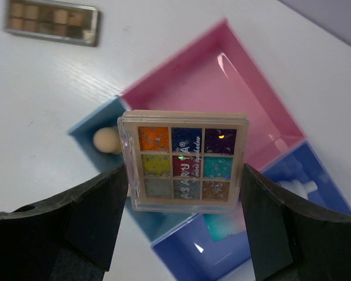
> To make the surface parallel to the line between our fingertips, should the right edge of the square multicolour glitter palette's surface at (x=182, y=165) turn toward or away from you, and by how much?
Turn it 1 deg away from me
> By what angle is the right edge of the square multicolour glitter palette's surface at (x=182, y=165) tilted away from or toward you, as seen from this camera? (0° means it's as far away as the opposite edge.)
4 deg toward
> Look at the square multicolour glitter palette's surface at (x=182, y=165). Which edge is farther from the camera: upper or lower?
Lower
